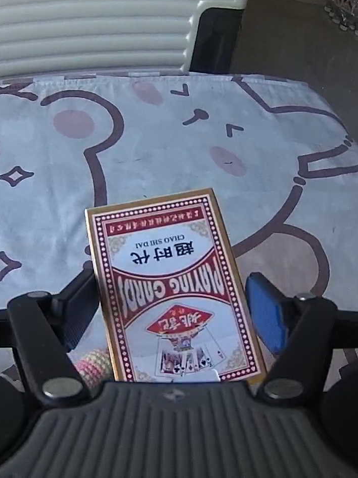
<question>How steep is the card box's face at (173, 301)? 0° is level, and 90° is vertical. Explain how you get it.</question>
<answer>Normal (right, down, forward): [0.04, -0.28, -0.96]
Up: [0.15, -0.53, -0.84]
Result: 17 degrees.</answer>
